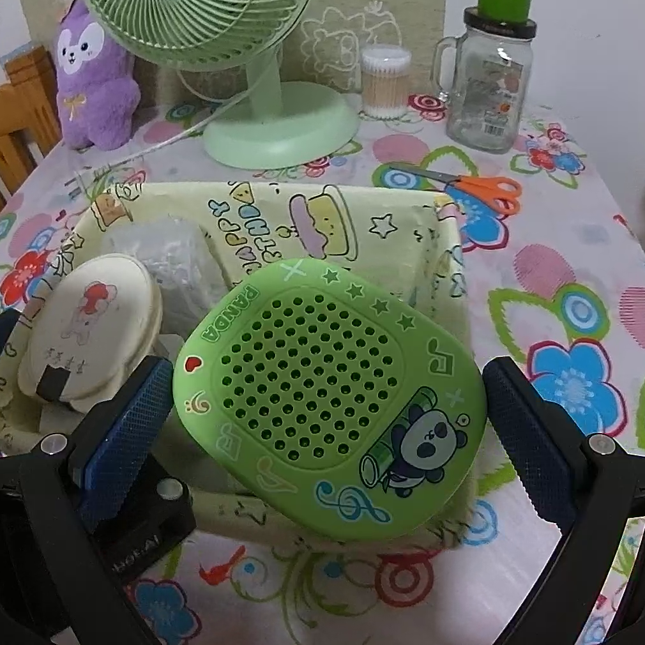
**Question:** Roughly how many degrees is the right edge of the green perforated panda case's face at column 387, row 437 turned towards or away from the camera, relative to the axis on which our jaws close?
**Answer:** 1° towards.

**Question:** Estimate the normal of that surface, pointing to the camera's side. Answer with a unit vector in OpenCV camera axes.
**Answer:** x=-0.02, y=-0.41, z=-0.91

